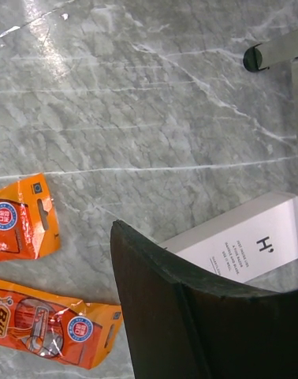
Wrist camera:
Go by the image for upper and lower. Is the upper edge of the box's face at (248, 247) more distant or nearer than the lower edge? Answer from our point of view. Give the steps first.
Normal (right, down, forward): x=0.32, y=0.15, z=-0.94
Result: nearer

